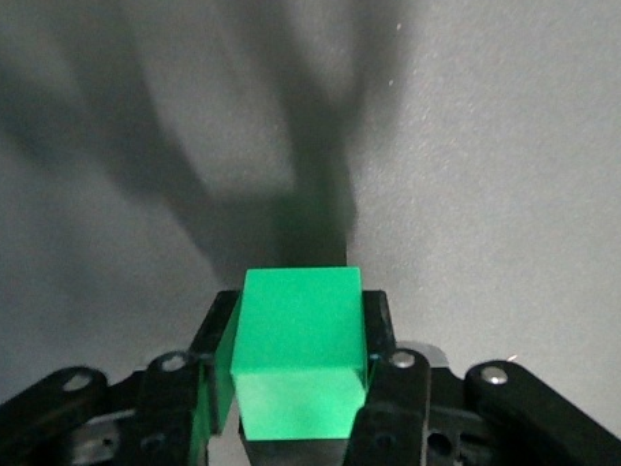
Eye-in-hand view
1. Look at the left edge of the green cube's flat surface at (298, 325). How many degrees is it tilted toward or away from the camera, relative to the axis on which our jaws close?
2 deg toward.
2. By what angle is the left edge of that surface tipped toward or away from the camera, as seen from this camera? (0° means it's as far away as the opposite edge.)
2 deg away.
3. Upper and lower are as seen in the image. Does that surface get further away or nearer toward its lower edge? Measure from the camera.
Nearer.
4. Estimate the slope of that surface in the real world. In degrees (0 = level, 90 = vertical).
89 deg.
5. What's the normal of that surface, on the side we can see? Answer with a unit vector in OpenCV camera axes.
x=-0.01, y=-0.73, z=-0.69
